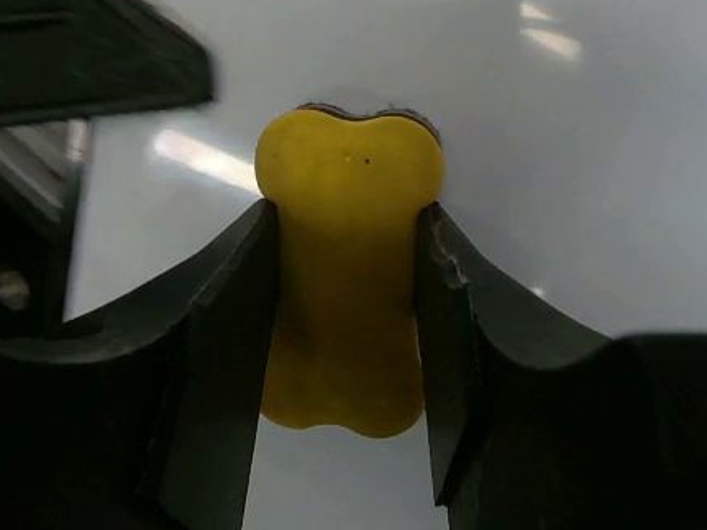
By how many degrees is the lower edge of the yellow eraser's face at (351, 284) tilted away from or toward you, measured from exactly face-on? away from me by 22 deg
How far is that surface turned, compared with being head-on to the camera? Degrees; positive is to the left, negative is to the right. 2
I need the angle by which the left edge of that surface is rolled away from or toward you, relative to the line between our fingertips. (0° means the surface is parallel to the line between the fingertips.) 0 deg
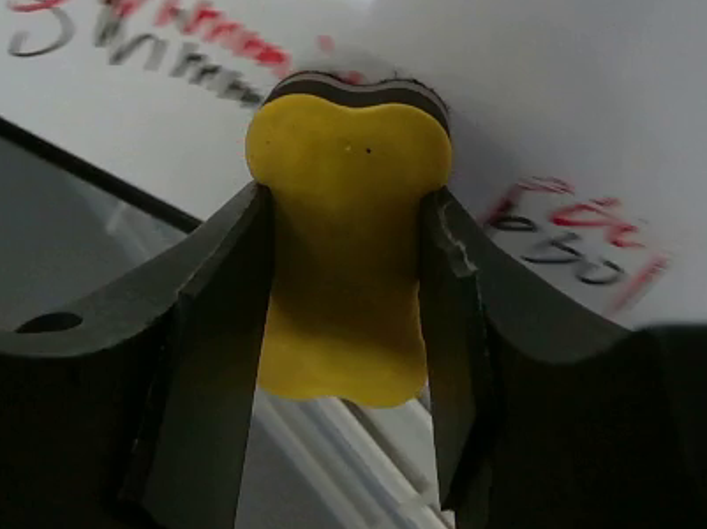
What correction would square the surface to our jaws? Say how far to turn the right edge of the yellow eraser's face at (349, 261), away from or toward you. turn it away from me by 4 deg
